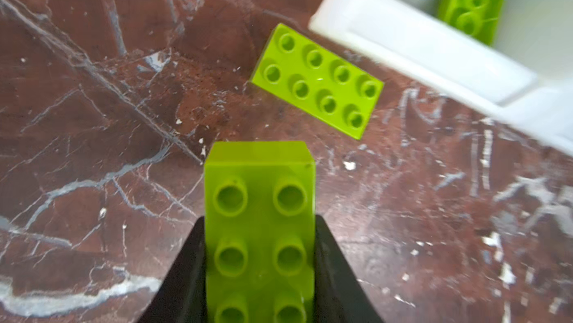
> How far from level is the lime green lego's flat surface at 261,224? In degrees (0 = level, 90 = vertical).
5 degrees
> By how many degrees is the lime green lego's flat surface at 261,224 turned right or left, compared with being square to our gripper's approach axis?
Right by 3 degrees
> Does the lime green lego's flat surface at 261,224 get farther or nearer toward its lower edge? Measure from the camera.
Farther
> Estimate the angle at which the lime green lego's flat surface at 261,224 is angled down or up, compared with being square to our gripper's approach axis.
Up by 27 degrees
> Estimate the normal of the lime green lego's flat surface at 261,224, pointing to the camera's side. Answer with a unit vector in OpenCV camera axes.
x=0.14, y=0.27, z=-0.95
